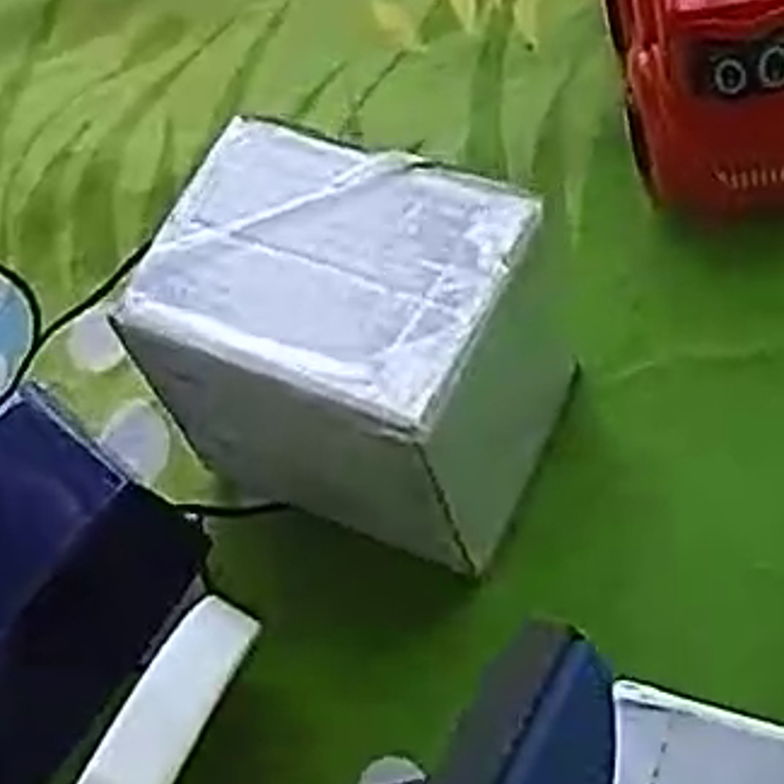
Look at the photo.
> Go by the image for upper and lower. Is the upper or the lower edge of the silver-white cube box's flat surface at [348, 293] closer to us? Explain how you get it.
Normal (right, down, forward): [-0.23, -0.47, -0.85]
Result: the lower edge
